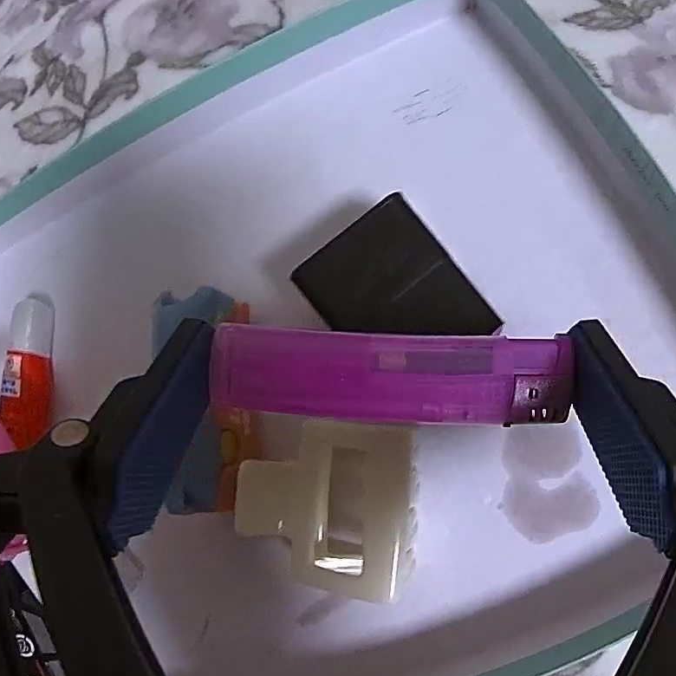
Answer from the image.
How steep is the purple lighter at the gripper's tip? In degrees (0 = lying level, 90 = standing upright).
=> 3 degrees
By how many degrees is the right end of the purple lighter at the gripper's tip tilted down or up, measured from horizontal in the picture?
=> down by 4 degrees
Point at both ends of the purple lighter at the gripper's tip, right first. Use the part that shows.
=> (572, 383) and (210, 360)
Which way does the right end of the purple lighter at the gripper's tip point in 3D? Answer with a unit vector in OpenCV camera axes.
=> [0.97, 0.07, -0.22]
